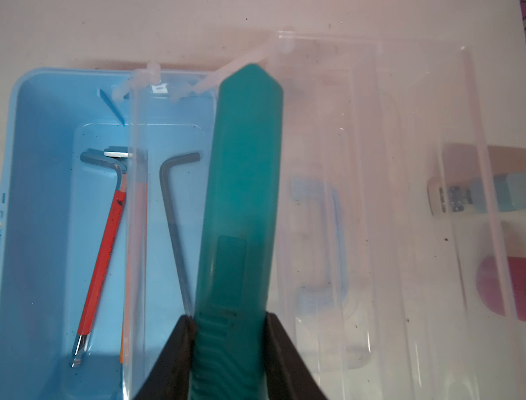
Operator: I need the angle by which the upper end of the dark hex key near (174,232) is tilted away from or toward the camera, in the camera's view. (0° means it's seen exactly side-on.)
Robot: 1° away from the camera
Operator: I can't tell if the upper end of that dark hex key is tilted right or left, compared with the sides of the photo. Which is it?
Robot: left
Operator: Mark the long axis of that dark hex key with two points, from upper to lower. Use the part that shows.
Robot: (160,152) and (189,316)
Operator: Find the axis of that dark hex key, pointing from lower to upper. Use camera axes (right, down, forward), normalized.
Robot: x=-0.23, y=-0.97, z=0.07
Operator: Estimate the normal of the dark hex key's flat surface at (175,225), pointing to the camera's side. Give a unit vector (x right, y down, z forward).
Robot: x=0.24, y=-0.12, z=-0.96
